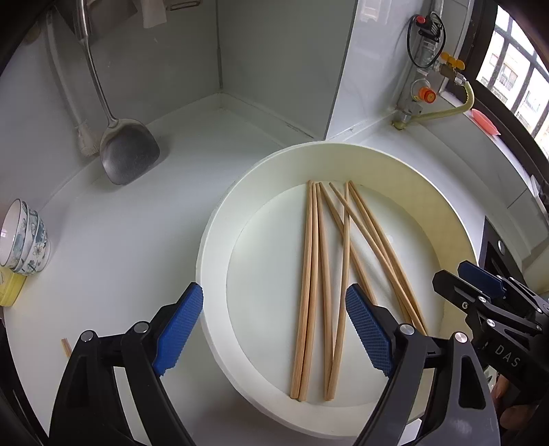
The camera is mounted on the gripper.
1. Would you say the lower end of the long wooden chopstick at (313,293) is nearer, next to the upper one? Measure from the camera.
yes
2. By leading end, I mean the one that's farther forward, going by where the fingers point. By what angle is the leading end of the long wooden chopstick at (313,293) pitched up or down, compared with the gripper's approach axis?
46 deg up
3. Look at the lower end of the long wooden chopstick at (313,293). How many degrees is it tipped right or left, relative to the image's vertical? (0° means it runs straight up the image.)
3 deg left
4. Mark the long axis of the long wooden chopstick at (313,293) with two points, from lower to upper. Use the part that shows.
(302,401) and (315,183)
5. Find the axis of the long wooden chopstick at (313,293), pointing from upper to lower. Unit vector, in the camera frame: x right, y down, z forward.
x=-0.11, y=0.86, z=-0.50
